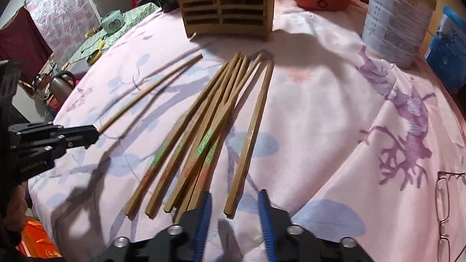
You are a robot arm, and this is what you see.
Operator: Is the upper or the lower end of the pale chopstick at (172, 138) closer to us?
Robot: the lower end
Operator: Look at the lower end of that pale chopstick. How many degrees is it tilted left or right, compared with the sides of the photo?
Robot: left by 34°
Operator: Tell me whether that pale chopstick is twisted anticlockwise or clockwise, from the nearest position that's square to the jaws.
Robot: clockwise
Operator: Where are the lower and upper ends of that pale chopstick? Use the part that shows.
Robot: (127, 216) and (227, 65)
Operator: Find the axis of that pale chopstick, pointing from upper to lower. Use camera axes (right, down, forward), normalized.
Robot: [-0.44, 0.78, -0.45]
